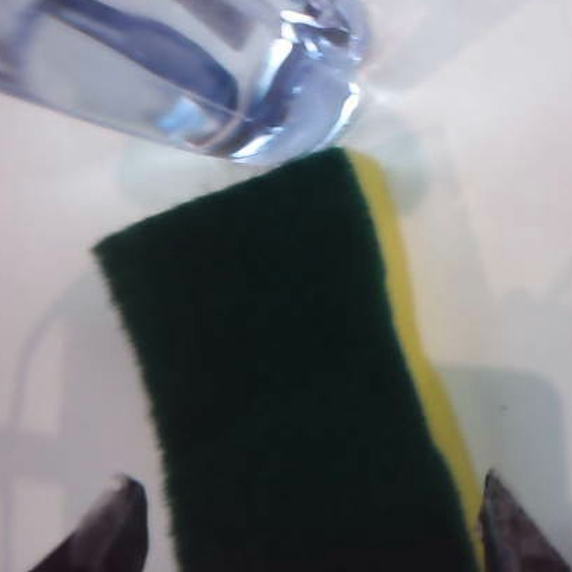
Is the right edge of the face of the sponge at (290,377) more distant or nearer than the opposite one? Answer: nearer
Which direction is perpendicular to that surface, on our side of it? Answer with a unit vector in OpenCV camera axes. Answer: [-0.44, 0.05, -0.90]
